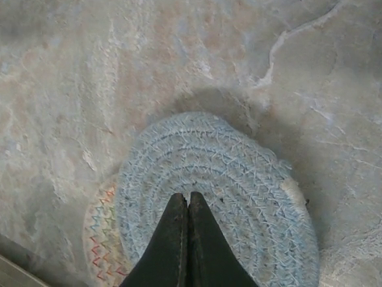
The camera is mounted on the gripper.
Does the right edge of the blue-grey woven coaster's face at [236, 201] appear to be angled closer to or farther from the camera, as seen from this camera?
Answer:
Closer to the camera
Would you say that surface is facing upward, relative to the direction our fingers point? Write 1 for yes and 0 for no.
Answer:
1
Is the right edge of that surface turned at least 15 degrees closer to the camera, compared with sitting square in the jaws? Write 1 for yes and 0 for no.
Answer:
1
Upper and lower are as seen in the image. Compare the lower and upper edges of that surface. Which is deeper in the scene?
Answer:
The lower edge
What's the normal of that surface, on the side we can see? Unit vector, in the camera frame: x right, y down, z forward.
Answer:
x=-0.51, y=0.24, z=-0.83
